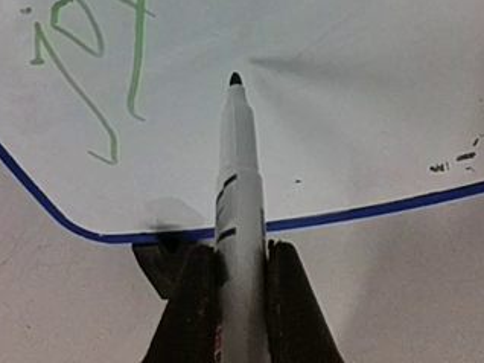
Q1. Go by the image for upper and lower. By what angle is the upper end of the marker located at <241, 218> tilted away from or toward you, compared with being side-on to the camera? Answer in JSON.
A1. {"direction": "away", "degrees": 45}

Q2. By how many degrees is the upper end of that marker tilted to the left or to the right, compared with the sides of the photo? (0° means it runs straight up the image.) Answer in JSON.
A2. {"direction": "left", "degrees": 1}

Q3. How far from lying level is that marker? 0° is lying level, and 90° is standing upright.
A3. 21°

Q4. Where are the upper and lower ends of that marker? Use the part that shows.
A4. <239, 73> and <244, 362>

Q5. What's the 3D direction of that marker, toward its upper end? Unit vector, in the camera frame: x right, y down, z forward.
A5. [-0.01, -0.71, 0.71]

